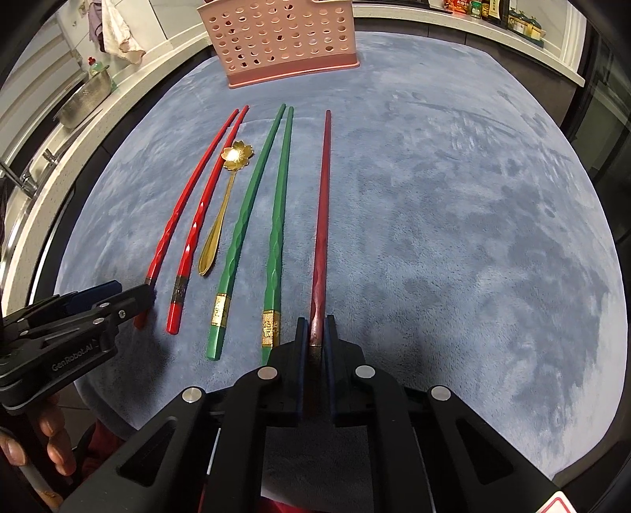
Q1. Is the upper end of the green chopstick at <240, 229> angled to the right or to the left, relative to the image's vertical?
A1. right

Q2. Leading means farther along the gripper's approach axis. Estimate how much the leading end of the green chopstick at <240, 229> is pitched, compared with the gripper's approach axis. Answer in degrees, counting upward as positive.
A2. 53

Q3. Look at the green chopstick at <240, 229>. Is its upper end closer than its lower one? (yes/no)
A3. no

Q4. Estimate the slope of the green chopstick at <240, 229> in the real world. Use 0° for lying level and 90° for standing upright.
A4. 1 deg

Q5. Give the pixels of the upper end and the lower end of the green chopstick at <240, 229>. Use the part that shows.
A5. <284, 103> and <212, 360>

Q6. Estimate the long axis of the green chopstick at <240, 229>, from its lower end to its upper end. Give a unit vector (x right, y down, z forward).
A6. (0.11, -0.90, 0.41)

